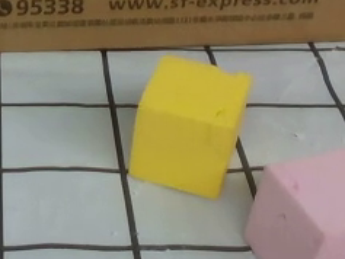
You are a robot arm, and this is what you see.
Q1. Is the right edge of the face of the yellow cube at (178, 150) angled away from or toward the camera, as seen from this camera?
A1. toward the camera

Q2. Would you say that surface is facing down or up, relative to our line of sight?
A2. down

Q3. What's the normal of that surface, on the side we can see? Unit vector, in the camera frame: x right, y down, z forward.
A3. (-0.22, 0.61, -0.76)

